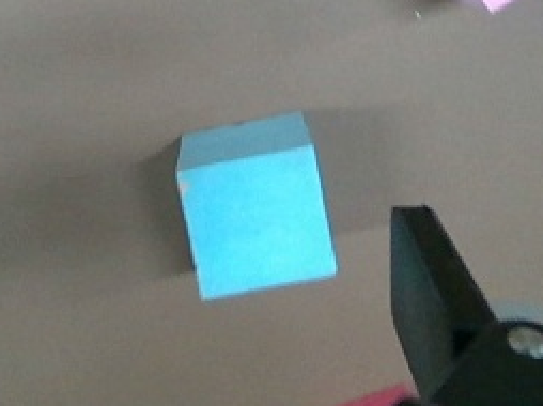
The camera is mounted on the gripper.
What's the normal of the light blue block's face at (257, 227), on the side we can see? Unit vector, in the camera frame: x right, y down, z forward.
x=0.03, y=0.34, z=-0.94
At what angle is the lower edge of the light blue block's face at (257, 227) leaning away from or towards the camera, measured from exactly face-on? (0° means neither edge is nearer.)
away from the camera by 21°
